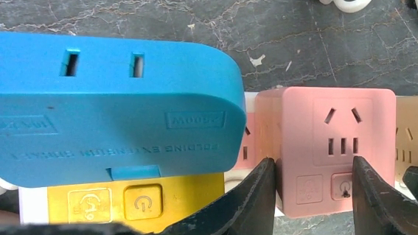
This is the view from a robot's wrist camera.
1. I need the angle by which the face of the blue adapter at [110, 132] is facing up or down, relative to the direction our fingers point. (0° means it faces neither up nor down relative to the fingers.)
12 degrees down.
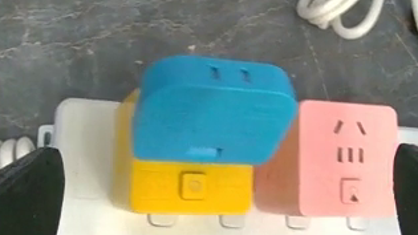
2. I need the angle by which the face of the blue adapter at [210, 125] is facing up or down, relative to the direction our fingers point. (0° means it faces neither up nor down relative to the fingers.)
2 degrees up.
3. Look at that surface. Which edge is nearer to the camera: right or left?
The left edge.
